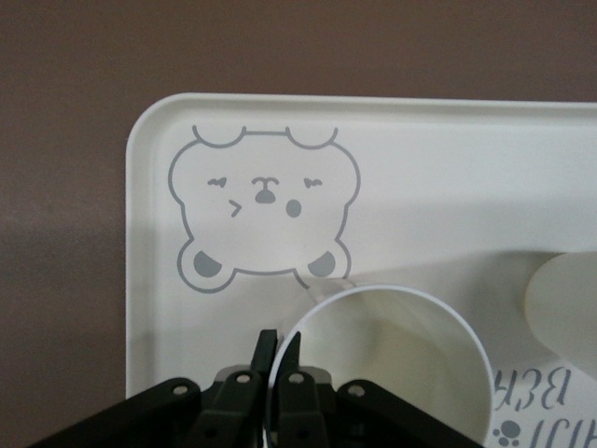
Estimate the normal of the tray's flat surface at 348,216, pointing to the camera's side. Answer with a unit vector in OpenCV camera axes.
[0.03, 0.00, -1.00]
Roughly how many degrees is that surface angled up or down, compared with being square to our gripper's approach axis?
4° up
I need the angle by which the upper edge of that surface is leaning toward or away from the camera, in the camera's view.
1° away
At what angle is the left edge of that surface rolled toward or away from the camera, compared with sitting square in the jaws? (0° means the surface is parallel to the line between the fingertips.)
3° toward
